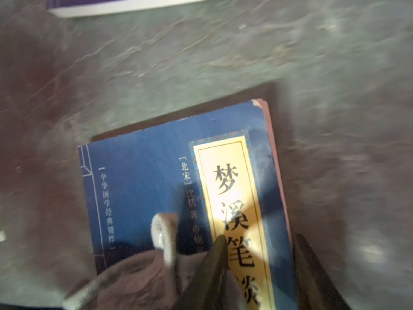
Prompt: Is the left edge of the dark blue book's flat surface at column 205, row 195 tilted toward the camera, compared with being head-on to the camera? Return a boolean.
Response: False

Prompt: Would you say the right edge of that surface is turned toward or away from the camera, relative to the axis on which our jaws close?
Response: Toward the camera.

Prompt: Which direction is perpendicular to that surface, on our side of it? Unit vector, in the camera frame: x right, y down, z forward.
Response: x=-0.50, y=0.06, z=-0.86

